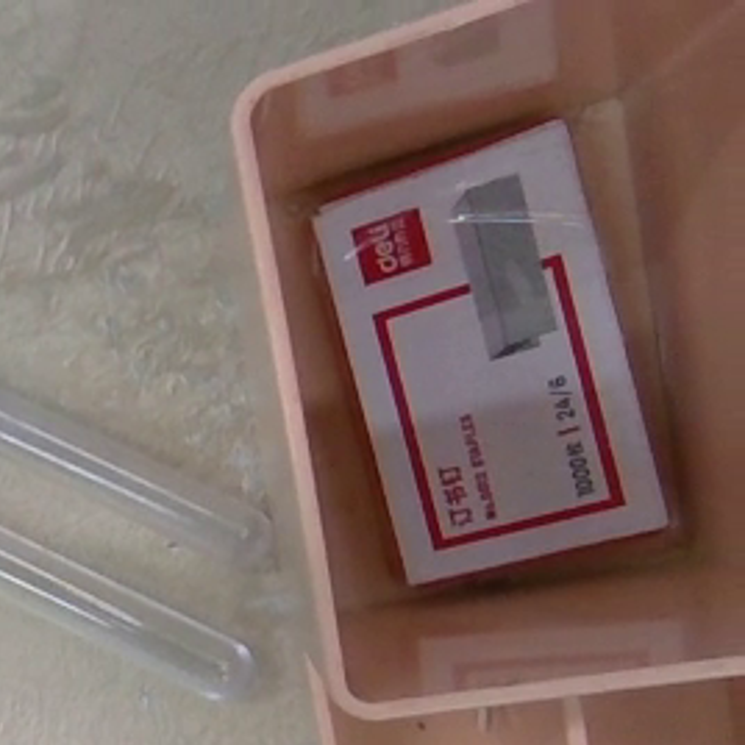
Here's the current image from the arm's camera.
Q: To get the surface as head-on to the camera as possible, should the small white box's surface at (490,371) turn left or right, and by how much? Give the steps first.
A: Normal (right, down, forward): (0.11, -0.04, -0.99)
Result: Turn it left by 10°
